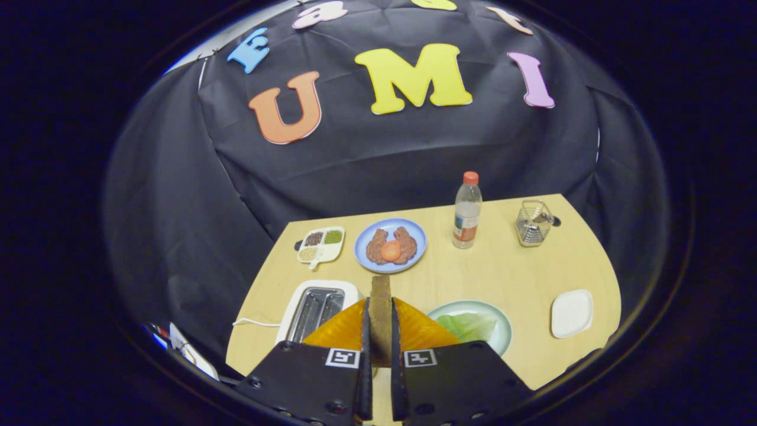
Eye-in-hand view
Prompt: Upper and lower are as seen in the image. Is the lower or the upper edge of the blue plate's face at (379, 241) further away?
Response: Upper.

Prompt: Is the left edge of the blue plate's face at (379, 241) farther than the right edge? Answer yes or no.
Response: Yes.

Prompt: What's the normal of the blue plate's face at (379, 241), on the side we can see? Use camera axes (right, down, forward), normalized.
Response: [-0.25, -0.73, -0.63]

